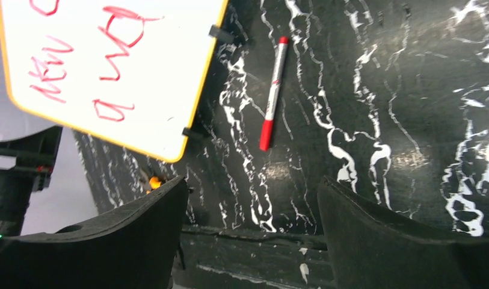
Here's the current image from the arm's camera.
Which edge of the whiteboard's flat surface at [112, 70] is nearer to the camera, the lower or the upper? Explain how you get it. Normal (right, down, forward): [-0.12, 0.49, -0.86]
Result: upper
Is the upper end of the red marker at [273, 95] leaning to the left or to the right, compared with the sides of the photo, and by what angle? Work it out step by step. Ends: upper [284, 36]; lower [263, 150]
Result: right by 10°
